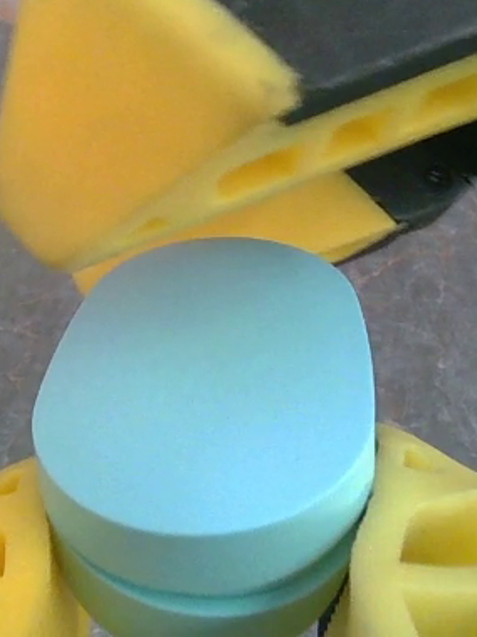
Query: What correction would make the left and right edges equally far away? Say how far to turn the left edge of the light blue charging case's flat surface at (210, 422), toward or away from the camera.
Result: turn it 1 degree toward the camera
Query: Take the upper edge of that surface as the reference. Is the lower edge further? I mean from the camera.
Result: no
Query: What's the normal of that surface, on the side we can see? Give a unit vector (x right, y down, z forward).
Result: (0.01, -0.75, -0.66)
